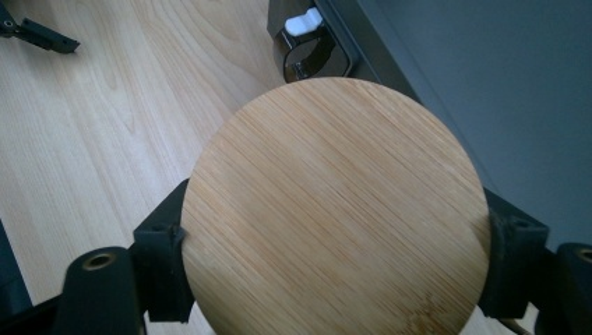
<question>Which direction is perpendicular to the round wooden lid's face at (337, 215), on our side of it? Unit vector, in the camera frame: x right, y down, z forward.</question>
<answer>(0.00, -0.12, -0.99)</answer>
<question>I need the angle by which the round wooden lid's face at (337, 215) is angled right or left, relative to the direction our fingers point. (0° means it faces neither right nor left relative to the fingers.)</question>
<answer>0 deg.</answer>
